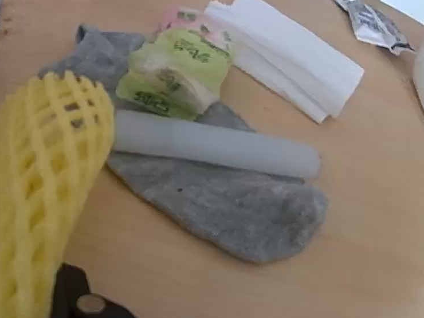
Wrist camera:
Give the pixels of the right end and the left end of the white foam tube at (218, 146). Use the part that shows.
(320, 165) and (114, 129)
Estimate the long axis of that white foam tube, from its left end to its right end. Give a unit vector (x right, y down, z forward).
x=0.97, y=0.16, z=0.19
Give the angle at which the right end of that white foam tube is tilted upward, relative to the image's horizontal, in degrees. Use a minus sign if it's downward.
-10
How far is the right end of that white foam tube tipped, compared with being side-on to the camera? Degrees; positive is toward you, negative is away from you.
-13
